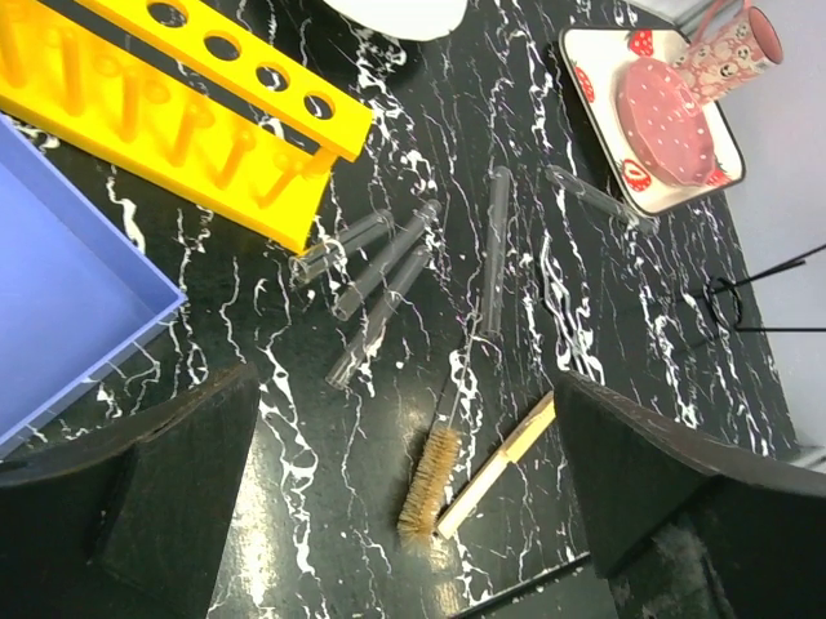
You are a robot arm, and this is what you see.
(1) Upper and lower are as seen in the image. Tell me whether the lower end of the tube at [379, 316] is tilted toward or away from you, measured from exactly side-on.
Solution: Toward.
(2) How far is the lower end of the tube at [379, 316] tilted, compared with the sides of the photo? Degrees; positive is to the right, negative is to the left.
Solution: -33
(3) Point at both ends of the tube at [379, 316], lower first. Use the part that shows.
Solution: [333, 386] and [425, 247]
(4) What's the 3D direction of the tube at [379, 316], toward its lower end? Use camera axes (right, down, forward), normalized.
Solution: x=-0.46, y=0.74, z=-0.49
